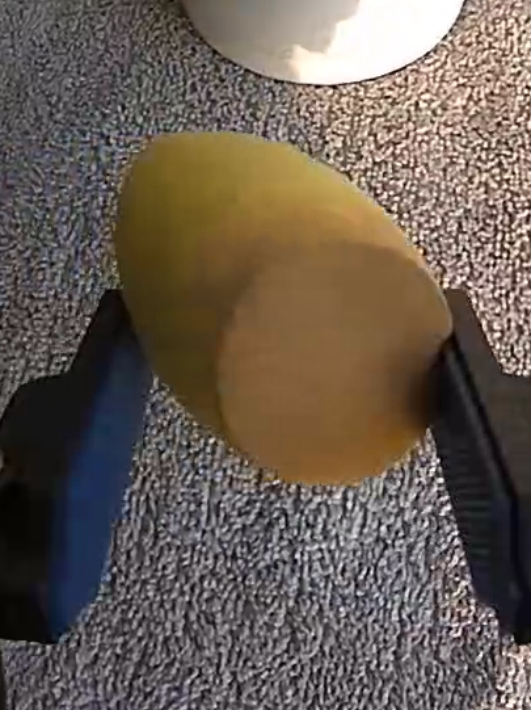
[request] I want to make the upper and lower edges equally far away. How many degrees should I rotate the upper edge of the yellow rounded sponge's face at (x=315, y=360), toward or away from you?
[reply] Turn it 22° away from me
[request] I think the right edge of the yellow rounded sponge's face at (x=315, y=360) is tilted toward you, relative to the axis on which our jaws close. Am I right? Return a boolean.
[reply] False
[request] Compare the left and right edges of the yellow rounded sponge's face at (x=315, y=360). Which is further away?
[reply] The right edge
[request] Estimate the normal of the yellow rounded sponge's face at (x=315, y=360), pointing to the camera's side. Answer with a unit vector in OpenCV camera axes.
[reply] (0.29, 0.35, -0.89)
